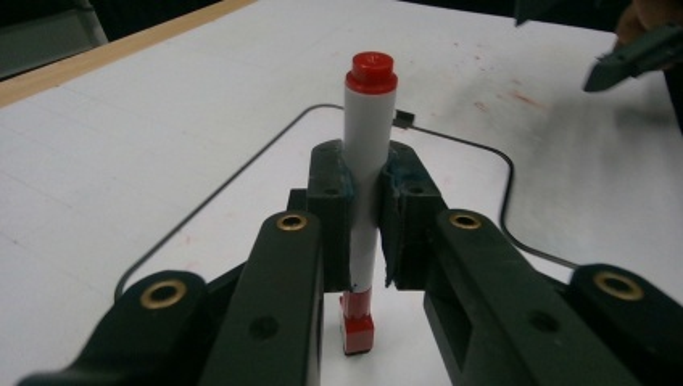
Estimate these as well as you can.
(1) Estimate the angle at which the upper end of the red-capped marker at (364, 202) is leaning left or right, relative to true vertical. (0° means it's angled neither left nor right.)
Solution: 2° left
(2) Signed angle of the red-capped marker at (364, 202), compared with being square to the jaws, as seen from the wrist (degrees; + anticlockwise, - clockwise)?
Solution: -2
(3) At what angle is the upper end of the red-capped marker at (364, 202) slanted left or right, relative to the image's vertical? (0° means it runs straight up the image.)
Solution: 4° right
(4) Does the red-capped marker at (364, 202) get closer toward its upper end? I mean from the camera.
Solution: yes
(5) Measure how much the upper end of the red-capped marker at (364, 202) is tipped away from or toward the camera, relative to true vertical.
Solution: 16° away from the camera
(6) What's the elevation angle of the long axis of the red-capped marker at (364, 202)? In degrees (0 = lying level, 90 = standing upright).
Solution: 74°
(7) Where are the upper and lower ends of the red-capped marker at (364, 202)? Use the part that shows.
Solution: (374, 52) and (354, 355)
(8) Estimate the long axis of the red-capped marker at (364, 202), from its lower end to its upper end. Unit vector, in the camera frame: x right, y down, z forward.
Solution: x=0.03, y=-0.88, z=-0.47
